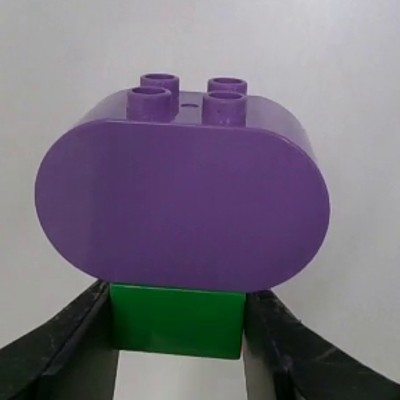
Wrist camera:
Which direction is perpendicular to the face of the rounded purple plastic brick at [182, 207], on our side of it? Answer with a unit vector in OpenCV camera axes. [-0.05, 0.40, -0.91]
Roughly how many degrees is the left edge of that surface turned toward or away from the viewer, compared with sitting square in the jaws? away from the viewer by 3 degrees
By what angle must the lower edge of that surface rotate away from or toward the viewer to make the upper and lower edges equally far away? turn it toward the viewer by 25 degrees
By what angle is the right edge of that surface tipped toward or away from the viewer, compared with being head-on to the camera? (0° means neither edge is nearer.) toward the viewer by 5 degrees
